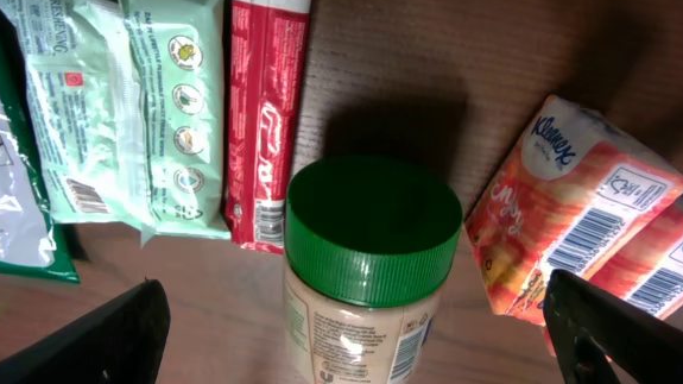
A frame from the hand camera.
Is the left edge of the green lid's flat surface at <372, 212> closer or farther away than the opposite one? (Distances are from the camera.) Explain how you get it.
Normal (right, down, forward): x=0.09, y=-0.83, z=-0.56
Result: closer

